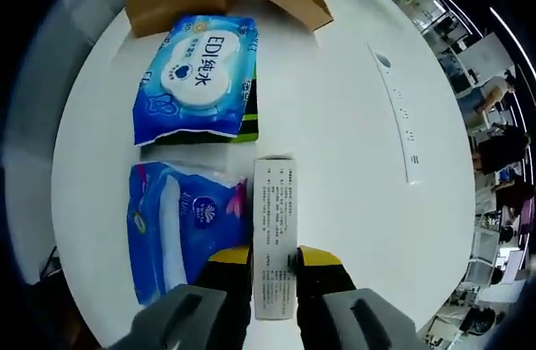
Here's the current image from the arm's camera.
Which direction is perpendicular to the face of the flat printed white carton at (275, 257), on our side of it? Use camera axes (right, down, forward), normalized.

(0.03, -0.24, -0.97)

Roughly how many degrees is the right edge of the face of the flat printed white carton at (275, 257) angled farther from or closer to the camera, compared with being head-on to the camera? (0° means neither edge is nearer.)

farther by 4°

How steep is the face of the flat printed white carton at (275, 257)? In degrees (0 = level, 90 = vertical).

12°

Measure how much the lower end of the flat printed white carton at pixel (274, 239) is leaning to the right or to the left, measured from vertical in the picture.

left by 2°

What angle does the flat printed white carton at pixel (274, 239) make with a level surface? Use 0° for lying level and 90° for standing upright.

6°

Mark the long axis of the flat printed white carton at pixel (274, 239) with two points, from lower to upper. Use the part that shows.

(272, 320) and (276, 155)

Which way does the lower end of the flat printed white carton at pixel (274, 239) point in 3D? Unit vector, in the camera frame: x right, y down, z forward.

(-0.04, 0.97, -0.23)

